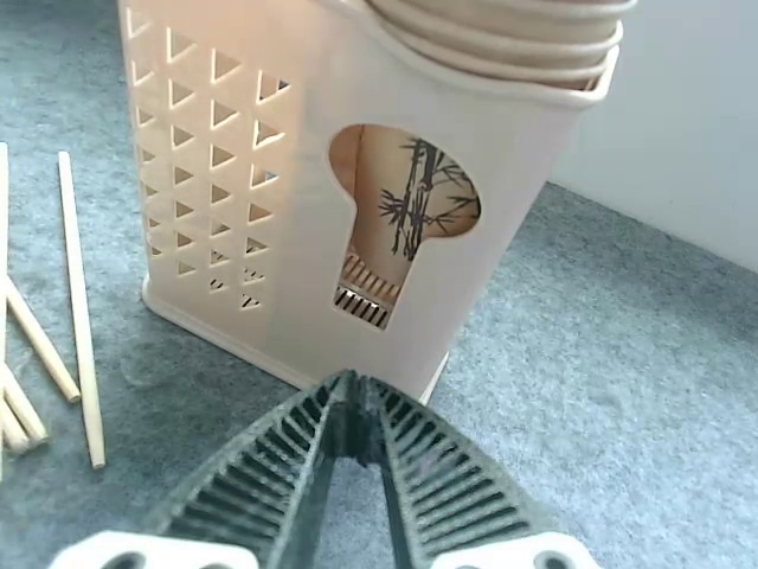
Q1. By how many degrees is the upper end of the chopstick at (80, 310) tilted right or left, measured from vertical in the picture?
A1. 6° left

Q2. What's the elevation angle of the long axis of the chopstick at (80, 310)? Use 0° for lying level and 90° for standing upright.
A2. 0°

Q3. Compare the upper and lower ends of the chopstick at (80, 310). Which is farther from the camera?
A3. the upper end

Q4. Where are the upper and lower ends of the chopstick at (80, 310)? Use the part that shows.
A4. (63, 152) and (98, 468)

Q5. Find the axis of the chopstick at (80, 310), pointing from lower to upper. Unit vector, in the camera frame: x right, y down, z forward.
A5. x=-0.40, y=-0.71, z=0.58

